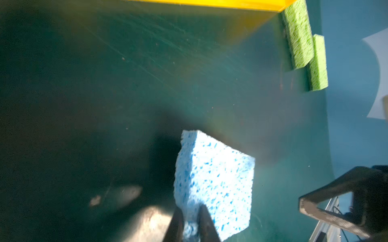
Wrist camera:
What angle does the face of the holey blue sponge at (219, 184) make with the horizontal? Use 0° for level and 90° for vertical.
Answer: 7°.
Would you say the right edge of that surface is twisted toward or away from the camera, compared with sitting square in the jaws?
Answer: Away.
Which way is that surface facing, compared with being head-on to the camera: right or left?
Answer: Right.
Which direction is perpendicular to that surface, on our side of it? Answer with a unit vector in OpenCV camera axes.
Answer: [0.65, -0.15, -0.75]
